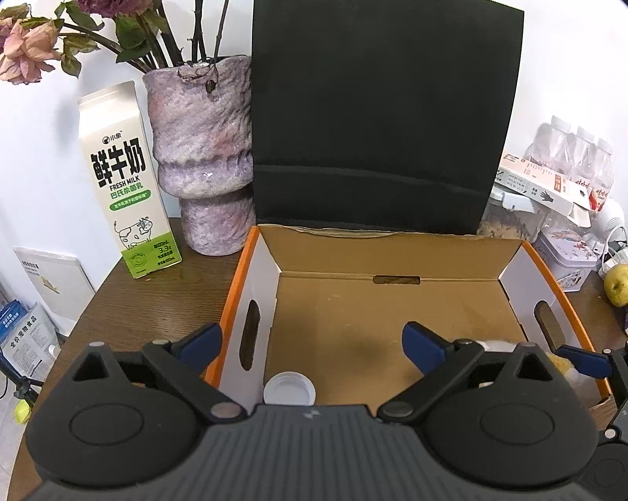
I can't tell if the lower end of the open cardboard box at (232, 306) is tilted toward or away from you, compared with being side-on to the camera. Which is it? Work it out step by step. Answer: Ends: lower (213, 386); upper (254, 226)
Axis, upper to lower (right, down, forward): (-0.01, 0.64, -0.77)
Result: toward me
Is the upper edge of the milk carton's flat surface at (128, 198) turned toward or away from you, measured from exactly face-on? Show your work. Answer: Normal (right, down, forward): (0.53, 0.53, -0.66)
Result: toward me
